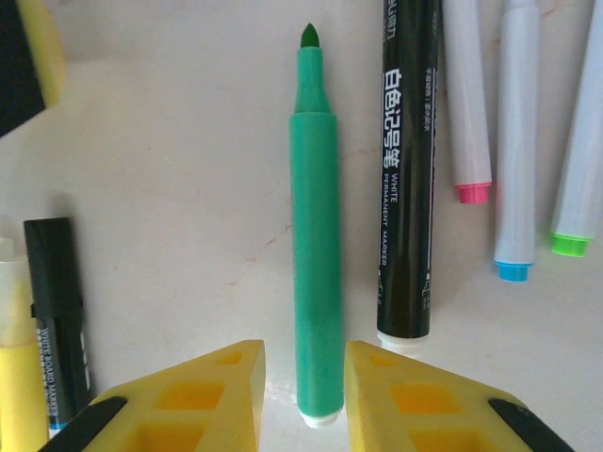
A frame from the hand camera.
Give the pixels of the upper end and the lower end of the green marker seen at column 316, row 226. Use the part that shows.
column 309, row 24 and column 322, row 427
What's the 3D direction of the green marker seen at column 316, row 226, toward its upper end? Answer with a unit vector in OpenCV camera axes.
(-0.04, -1.00, -0.08)
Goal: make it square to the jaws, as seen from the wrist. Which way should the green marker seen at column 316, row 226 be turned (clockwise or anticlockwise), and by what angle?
turn it clockwise by 3°
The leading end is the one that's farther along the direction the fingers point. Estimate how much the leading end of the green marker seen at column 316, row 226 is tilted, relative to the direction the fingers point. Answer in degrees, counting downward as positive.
-68
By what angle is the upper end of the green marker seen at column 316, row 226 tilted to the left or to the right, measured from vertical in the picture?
to the left by 2°
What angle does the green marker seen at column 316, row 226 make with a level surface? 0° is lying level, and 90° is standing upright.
1°
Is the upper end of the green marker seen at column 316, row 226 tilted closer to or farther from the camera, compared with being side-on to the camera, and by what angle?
closer to the camera by 6°
